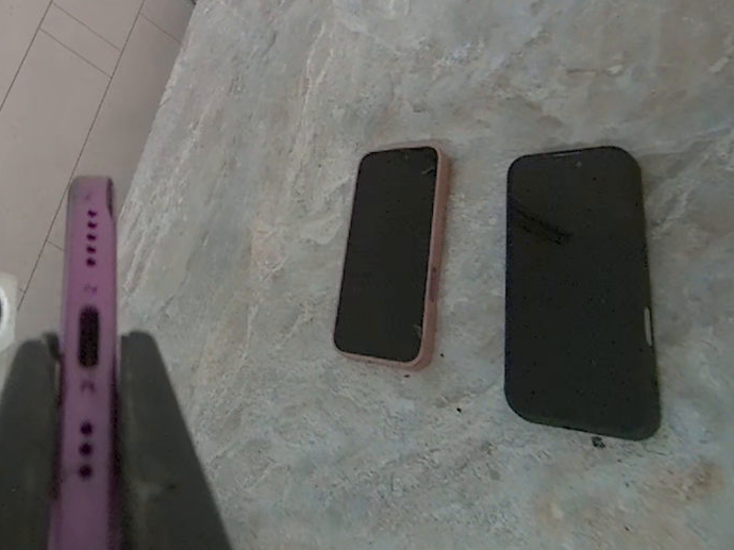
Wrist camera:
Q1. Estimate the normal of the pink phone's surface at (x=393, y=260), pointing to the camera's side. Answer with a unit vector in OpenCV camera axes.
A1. [-0.57, -0.34, -0.75]

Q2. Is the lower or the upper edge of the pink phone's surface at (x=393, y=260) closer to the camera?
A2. Lower

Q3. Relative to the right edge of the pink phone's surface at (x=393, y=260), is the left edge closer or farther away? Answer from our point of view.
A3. Farther away

